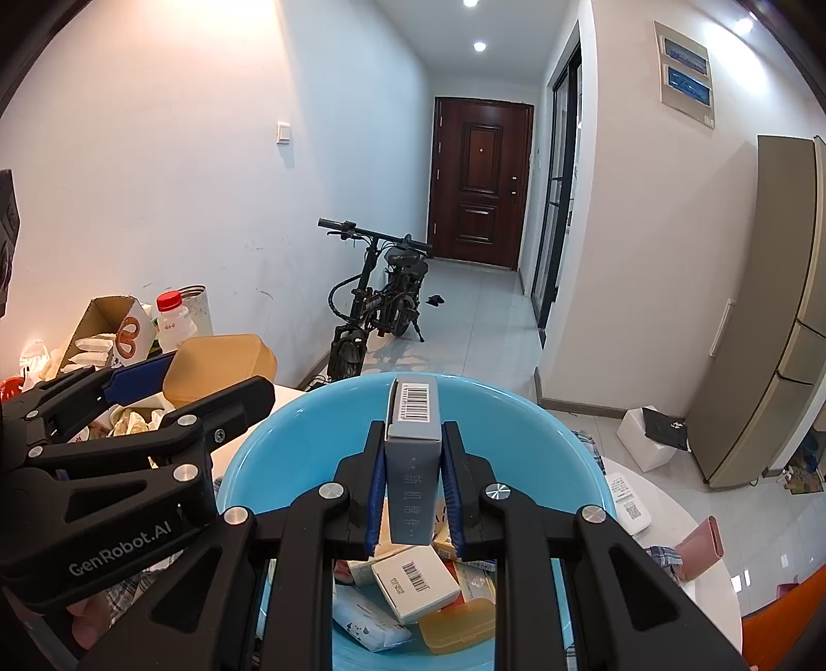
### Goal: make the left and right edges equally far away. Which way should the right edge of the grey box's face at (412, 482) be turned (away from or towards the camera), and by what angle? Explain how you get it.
Normal (right, down, forward): [0.00, 0.37, -0.93]
Result: 0°.

